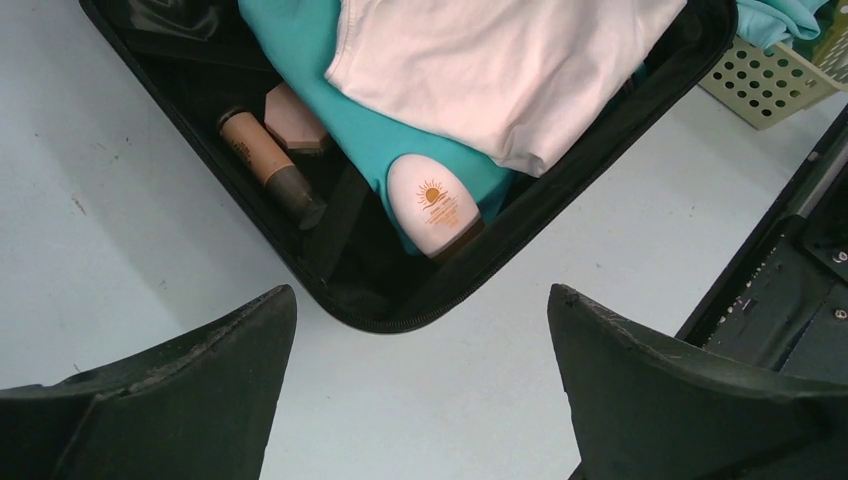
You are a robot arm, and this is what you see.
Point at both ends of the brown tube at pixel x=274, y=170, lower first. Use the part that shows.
x=318, y=222 and x=225, y=112
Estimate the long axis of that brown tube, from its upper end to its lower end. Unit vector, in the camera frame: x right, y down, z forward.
x=0.65, y=0.74, z=-0.13
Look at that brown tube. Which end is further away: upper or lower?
Upper.
